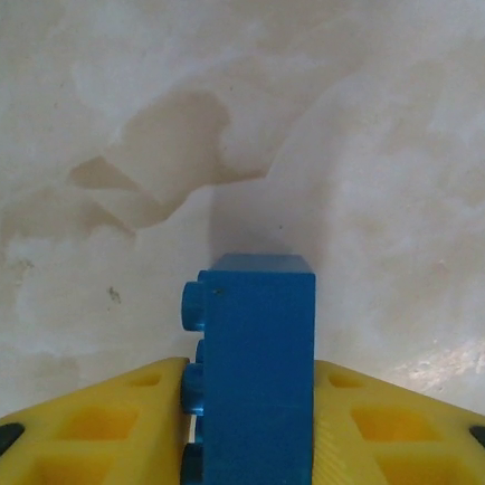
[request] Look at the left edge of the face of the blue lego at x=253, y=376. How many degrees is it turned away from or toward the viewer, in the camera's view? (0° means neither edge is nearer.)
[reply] 2 degrees away
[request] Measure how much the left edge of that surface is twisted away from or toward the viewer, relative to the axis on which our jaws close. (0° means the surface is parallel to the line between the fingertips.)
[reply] 3 degrees away
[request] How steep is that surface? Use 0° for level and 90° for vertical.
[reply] 10 degrees
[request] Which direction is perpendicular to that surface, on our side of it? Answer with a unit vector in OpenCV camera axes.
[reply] (-0.06, -0.01, -1.00)
